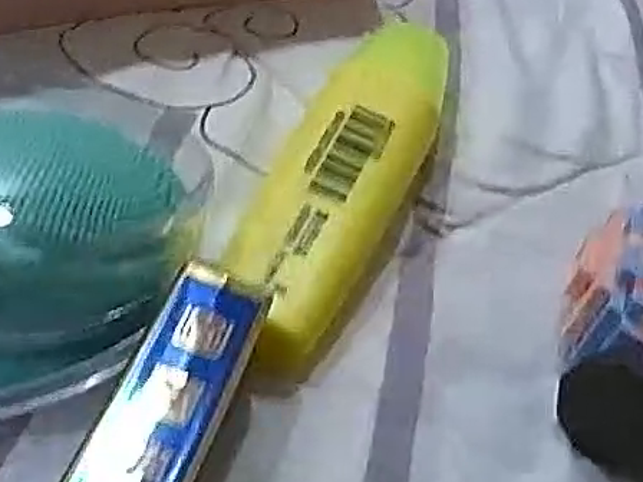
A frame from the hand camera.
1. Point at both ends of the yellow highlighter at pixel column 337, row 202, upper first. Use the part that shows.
column 409, row 18 and column 259, row 384
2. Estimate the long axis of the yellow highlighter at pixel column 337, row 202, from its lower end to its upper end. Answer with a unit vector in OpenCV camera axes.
x=0.30, y=-0.69, z=0.66
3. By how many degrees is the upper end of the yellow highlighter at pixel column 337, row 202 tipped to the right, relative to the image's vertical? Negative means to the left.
22
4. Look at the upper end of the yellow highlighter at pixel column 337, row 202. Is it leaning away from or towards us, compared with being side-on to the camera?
away from us
